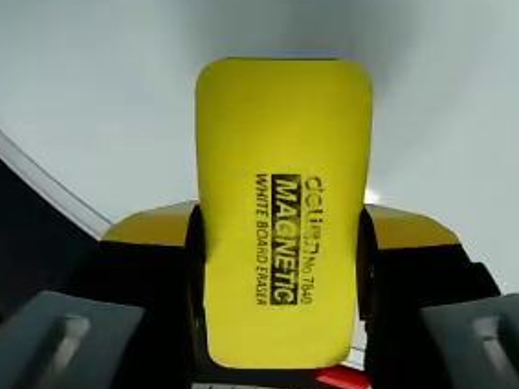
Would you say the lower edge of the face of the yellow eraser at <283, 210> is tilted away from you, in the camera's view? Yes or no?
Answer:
Yes
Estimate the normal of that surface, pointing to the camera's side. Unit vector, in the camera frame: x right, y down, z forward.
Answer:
[-0.04, 0.33, -0.94]
